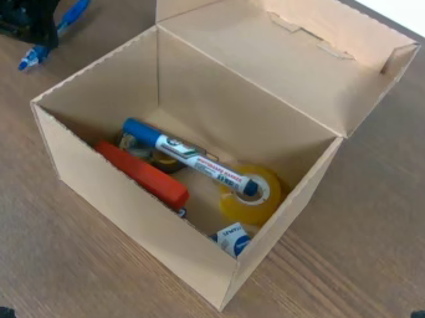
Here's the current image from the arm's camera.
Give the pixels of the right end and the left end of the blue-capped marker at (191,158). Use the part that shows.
(257,192) and (124,122)
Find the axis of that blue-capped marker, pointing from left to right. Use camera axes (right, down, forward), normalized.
[0.85, 0.44, -0.29]
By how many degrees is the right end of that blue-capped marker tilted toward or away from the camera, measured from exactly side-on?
21° toward the camera
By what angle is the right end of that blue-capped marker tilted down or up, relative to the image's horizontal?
28° down
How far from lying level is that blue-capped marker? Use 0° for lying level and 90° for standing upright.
3°
